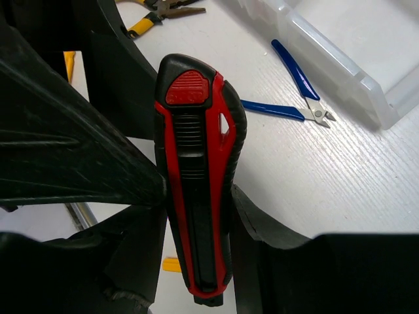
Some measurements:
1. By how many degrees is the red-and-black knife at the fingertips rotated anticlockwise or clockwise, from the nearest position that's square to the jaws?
anticlockwise by 3 degrees
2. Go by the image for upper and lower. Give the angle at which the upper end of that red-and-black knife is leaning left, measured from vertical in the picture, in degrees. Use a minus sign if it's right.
3
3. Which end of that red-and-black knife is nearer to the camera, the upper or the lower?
upper
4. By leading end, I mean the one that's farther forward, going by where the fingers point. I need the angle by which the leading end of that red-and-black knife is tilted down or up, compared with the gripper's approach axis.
up by 64 degrees
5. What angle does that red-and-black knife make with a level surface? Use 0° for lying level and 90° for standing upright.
23 degrees
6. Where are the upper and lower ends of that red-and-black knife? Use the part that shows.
[192, 53] and [206, 306]
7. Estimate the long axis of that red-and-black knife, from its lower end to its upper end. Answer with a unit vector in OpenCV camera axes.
(-0.03, -0.92, -0.40)
